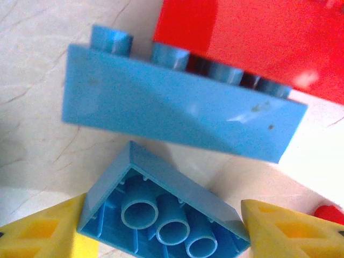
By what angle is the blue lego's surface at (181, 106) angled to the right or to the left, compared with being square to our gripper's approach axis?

Right by 5°.

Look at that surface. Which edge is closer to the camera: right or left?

Left.

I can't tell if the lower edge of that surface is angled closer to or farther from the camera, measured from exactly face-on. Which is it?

Farther.

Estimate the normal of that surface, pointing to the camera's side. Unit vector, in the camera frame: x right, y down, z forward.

(0.11, 0.38, -0.92)

